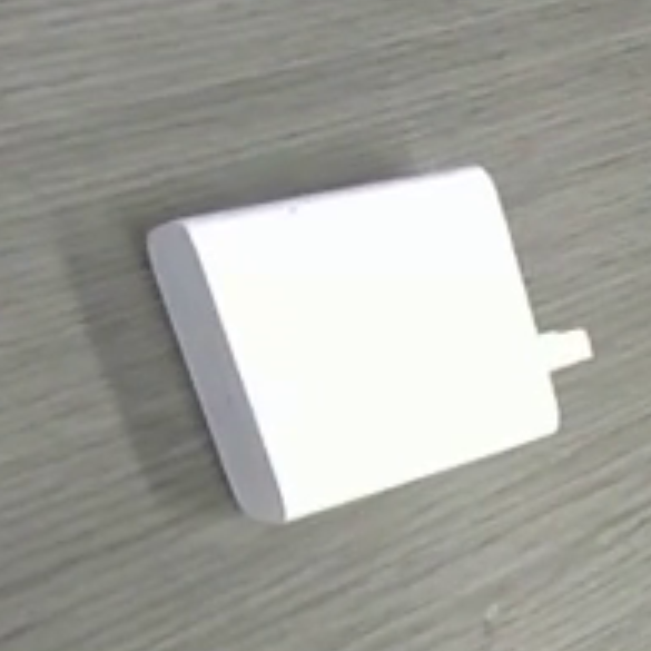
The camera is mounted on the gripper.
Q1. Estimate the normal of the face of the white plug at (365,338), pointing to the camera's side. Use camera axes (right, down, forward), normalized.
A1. x=0.30, y=-0.06, z=-0.95

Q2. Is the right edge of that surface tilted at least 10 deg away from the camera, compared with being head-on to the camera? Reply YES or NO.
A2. YES

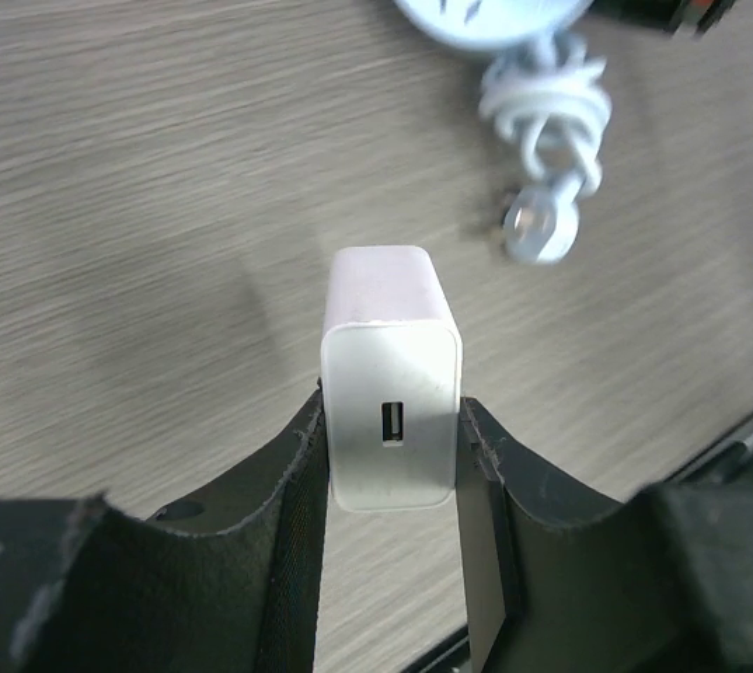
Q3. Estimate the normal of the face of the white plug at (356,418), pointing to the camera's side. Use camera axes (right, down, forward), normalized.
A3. x=0.04, y=0.39, z=-0.92

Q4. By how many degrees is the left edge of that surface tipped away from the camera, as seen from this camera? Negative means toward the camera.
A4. -1

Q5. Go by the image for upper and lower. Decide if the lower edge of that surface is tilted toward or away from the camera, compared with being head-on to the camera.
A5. Away.

